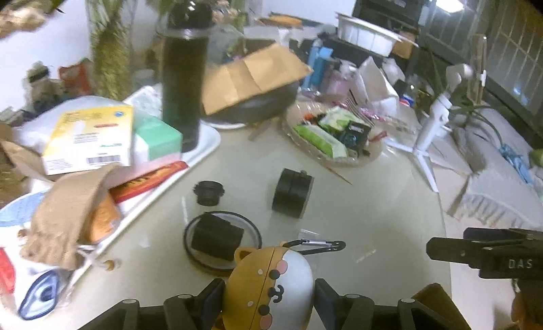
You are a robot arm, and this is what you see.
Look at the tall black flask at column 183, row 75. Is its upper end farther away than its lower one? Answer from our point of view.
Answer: Nope
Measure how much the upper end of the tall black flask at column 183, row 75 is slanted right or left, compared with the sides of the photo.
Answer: Right by 1°
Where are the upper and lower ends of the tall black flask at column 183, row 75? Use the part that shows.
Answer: column 187, row 0 and column 185, row 153
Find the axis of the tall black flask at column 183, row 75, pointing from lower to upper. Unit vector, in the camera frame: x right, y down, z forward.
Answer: (0.15, -0.81, -0.56)
